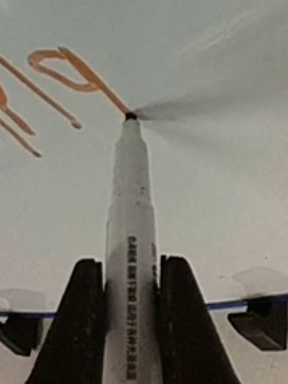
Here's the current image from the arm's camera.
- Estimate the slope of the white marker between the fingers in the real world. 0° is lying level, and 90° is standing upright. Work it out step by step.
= Ends: lower (133, 383); upper (131, 116)
Axis, upper to lower (right, down, forward): (0.02, 0.53, -0.85)
Up: (-0.58, -0.24, -0.78)
Result: 31 degrees
